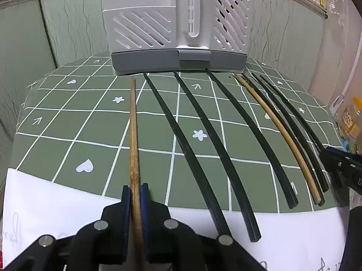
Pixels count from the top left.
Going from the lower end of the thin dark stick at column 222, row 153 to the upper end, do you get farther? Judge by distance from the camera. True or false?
True

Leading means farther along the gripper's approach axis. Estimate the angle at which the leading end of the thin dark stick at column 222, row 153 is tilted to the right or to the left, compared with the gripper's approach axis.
Left by 6°

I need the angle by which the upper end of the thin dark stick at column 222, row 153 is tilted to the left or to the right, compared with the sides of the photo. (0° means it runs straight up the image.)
Left by 26°

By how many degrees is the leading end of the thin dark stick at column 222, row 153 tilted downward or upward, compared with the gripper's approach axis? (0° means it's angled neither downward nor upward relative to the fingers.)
Up by 33°

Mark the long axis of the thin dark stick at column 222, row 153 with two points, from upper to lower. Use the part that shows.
column 174, row 71 and column 256, row 241

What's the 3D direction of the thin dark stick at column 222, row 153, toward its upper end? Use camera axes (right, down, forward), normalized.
x=-0.27, y=-0.69, z=0.67

